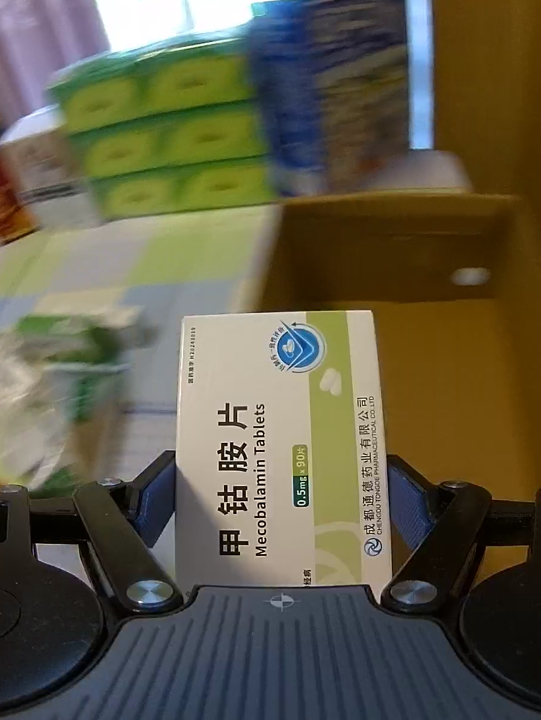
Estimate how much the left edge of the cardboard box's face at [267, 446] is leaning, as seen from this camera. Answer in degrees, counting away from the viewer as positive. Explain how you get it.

Normal (right, down, forward): (-0.07, -0.45, -0.89)
Result: 5

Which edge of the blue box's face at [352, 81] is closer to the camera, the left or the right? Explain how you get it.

Normal (right, down, forward): (0.68, 0.51, -0.53)
Result: left

